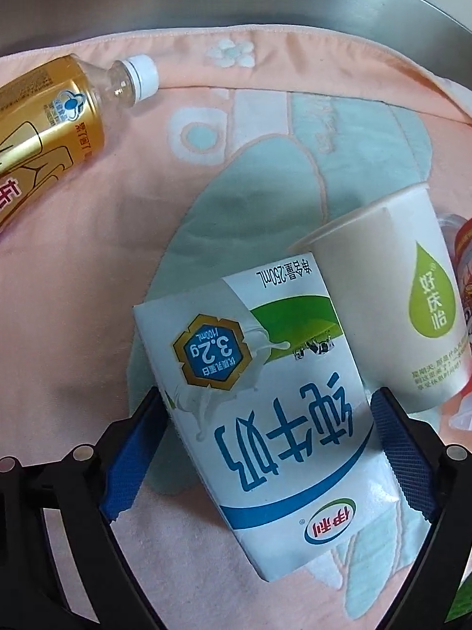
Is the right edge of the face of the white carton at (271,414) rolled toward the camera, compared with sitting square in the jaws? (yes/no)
no

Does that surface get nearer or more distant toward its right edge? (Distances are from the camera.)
more distant

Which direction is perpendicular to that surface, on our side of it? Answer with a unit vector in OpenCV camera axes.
x=0.17, y=-0.19, z=-0.97

